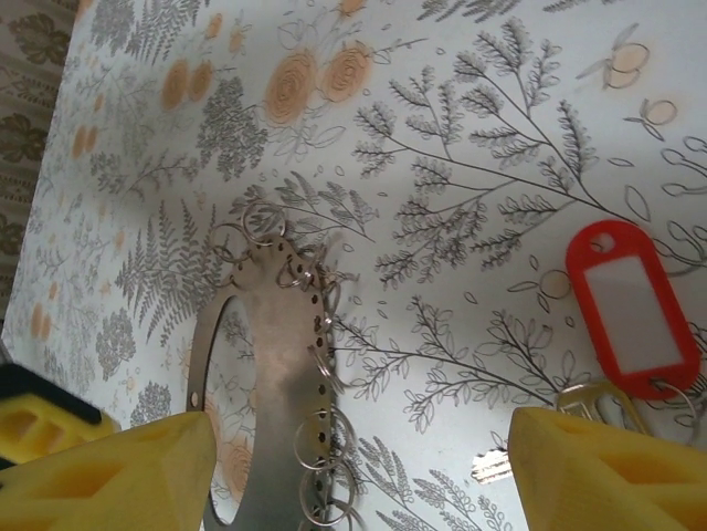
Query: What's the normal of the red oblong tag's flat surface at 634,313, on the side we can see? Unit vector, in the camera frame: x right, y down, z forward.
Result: (-0.61, -0.16, -0.77)
